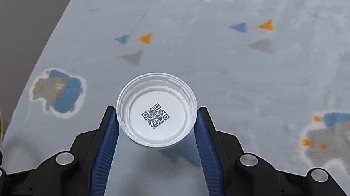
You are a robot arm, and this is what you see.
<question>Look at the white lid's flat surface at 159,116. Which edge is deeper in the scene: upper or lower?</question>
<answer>The upper edge</answer>
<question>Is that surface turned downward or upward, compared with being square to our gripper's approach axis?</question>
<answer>Upward</answer>
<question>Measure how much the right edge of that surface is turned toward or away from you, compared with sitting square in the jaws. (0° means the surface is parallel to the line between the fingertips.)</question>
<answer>Toward me by 3°</answer>
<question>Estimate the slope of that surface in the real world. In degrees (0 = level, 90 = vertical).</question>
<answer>20°</answer>
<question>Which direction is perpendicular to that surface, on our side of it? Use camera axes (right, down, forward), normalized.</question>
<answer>x=0.02, y=-0.27, z=-0.96</answer>
